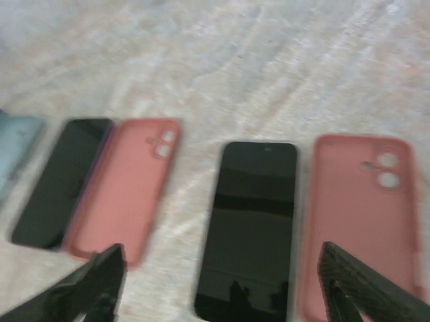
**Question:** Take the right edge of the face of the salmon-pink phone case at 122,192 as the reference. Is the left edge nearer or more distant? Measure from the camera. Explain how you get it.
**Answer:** Normal (right, down, forward): x=-0.22, y=-0.47, z=-0.86
Result: More distant

